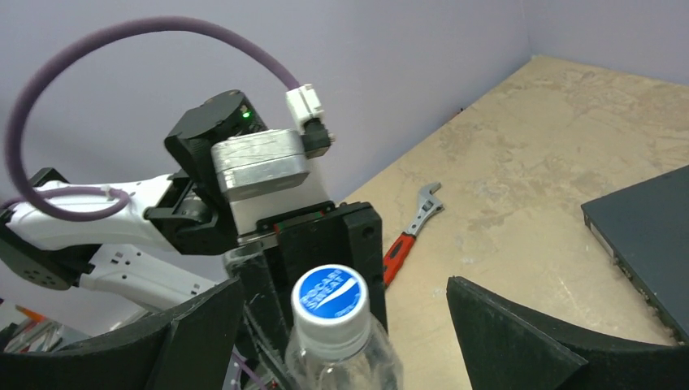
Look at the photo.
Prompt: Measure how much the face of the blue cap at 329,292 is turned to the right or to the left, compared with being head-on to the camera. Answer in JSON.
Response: {"direction": "left", "degrees": 7}

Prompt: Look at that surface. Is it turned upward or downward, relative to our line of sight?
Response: Up.

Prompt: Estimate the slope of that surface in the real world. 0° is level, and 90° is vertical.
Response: 26 deg.

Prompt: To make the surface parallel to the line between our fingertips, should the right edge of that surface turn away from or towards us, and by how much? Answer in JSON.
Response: {"turn": "away", "degrees": 4}

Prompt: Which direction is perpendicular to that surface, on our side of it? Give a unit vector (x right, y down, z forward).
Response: [-0.07, -0.79, -0.61]

